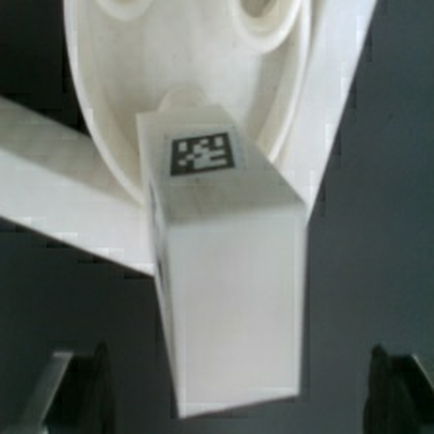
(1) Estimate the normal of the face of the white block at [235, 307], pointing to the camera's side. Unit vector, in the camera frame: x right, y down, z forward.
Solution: [0.05, 0.45, -0.89]
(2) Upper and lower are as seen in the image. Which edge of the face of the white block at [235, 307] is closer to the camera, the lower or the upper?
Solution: Upper
